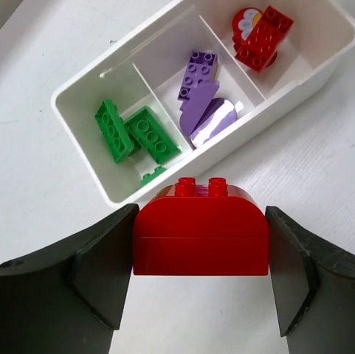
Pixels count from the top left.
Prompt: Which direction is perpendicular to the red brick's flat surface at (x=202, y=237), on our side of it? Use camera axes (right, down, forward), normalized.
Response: [-0.12, 0.13, -0.98]

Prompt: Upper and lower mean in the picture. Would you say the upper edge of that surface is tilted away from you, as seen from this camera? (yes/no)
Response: No

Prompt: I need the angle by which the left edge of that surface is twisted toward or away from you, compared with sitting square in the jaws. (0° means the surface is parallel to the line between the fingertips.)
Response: 1° toward

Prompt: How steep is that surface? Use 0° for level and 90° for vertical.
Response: 18°

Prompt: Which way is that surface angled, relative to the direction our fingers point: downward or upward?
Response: Up

